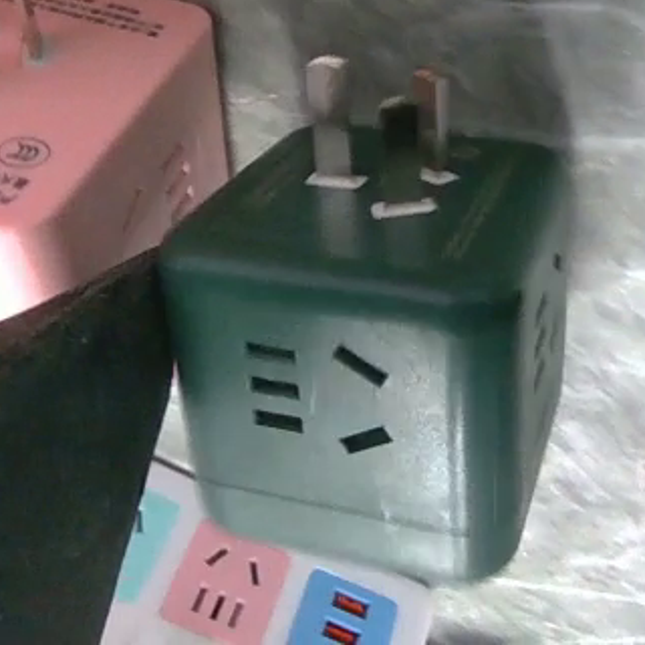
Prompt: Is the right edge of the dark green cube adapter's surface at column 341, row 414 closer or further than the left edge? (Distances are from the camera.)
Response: closer

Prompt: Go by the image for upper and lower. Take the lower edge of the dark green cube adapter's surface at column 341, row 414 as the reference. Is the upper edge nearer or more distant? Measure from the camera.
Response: nearer

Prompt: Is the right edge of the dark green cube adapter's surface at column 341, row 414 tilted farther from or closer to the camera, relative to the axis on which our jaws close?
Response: closer

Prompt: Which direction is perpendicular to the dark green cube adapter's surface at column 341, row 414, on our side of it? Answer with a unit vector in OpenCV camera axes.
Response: (-0.38, 0.54, -0.75)

